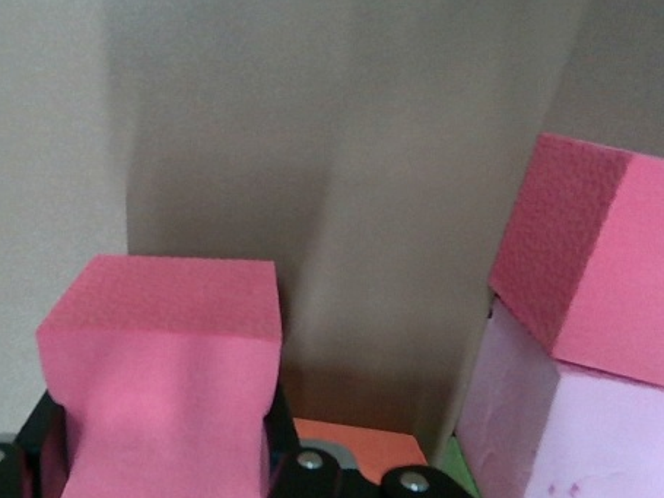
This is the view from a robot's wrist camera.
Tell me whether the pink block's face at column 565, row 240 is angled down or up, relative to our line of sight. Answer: up
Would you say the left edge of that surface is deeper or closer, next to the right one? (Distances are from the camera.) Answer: deeper
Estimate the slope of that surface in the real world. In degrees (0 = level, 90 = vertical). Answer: 82°
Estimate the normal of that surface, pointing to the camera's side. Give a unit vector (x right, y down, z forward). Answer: x=-0.96, y=-0.24, z=-0.12
